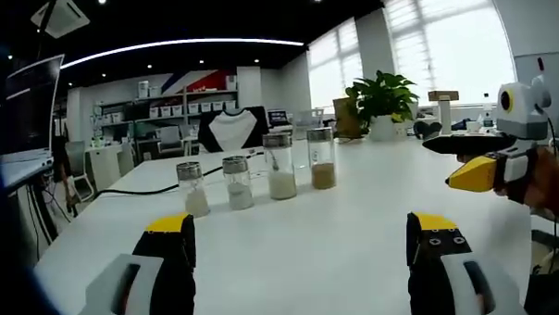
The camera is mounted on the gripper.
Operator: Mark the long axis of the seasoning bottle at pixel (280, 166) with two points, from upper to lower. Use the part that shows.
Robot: (276, 133) and (284, 199)
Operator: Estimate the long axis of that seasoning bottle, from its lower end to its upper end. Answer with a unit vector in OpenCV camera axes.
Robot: (-0.11, -0.97, -0.20)
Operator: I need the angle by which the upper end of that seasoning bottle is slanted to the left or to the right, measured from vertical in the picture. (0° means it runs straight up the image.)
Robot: Left by 7°
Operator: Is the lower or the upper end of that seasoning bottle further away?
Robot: Lower
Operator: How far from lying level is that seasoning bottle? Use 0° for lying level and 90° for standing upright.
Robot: 89°
